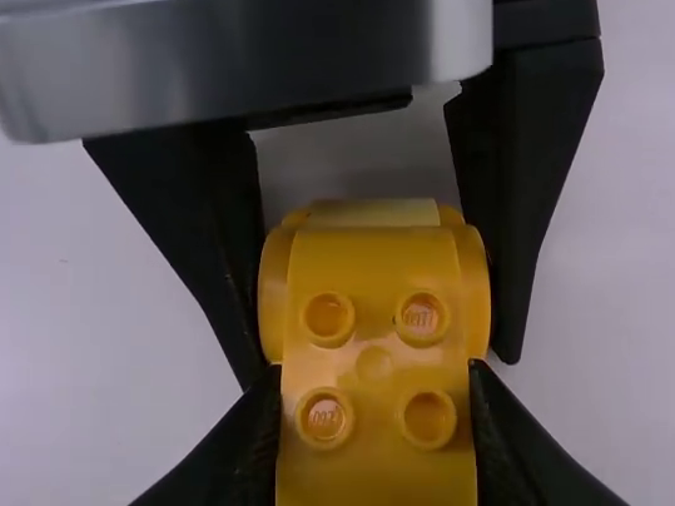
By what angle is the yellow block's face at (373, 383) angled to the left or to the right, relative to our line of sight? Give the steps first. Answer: Normal (right, down, forward): [-0.09, -0.28, -0.96]
Result: left by 1°
